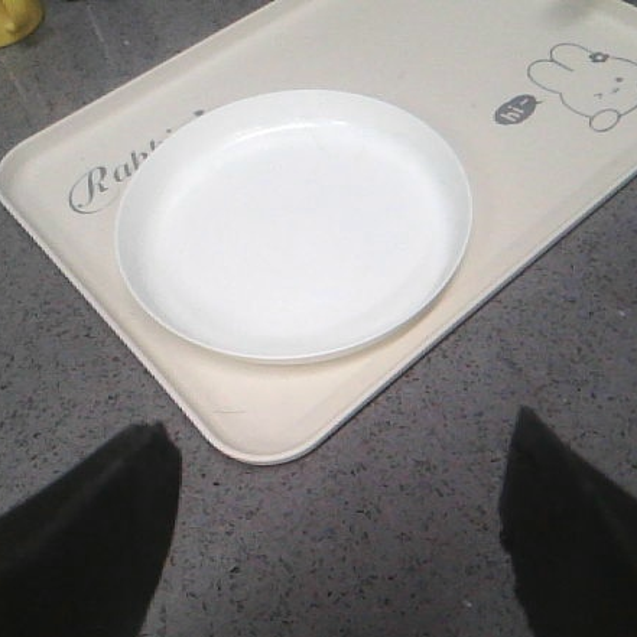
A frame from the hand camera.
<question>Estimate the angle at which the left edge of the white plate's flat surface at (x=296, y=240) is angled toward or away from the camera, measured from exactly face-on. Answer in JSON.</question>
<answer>{"direction": "away", "degrees": 9}</answer>
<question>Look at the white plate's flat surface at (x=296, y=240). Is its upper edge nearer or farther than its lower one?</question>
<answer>Farther</answer>
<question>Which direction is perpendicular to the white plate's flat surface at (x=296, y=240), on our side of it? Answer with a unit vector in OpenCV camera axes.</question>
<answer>x=-0.09, y=-0.55, z=-0.83</answer>
